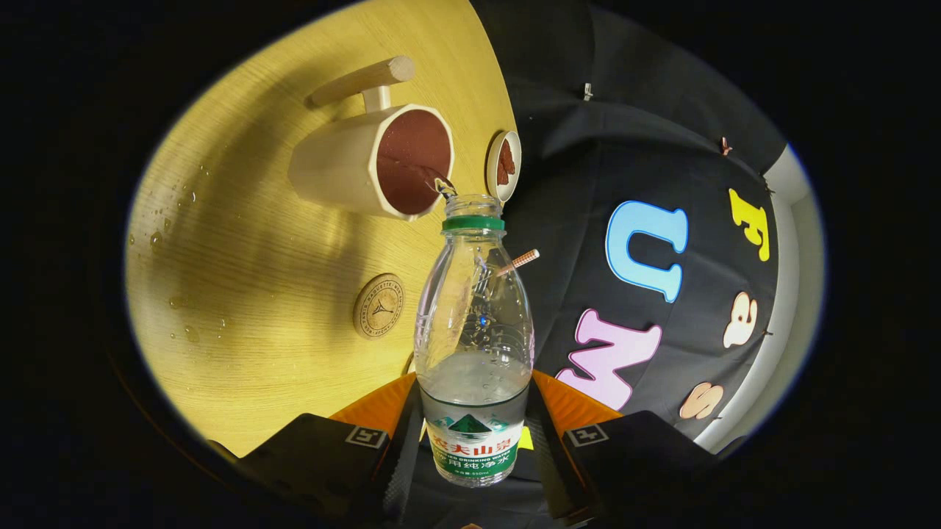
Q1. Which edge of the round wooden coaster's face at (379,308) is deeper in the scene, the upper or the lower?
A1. the lower edge

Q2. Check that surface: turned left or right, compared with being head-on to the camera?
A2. right

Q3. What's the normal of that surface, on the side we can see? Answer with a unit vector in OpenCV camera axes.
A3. x=0.91, y=0.18, z=-0.37

